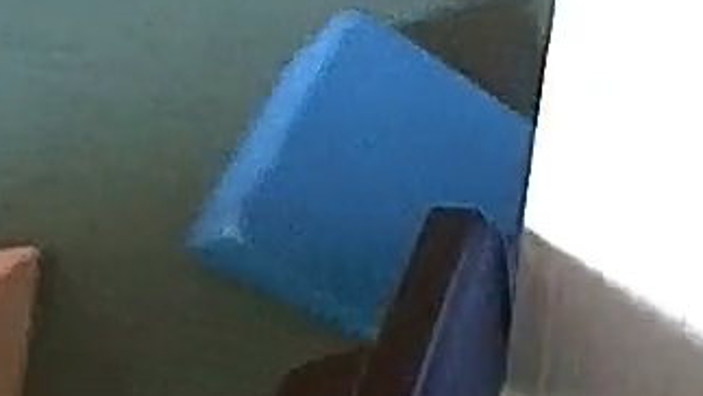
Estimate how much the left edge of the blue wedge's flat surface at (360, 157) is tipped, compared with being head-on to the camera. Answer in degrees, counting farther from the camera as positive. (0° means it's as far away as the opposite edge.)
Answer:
-8
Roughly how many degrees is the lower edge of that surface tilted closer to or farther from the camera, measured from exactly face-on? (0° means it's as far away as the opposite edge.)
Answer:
12° closer.
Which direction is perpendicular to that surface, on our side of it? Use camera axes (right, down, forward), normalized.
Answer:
[0.13, -0.17, -0.98]
